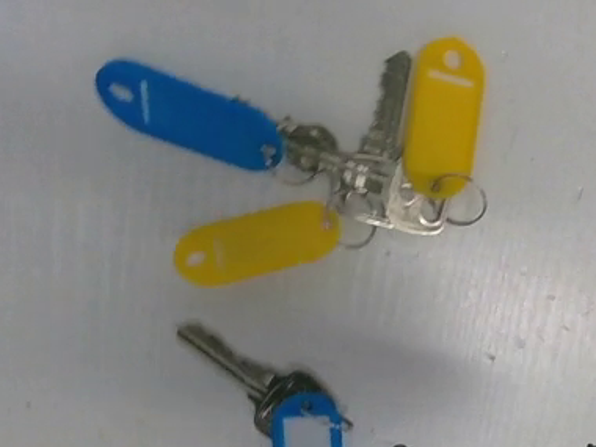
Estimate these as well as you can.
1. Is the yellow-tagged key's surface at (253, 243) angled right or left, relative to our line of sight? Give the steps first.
Normal (right, down, forward): x=-0.19, y=-0.49, z=-0.85
Result: left
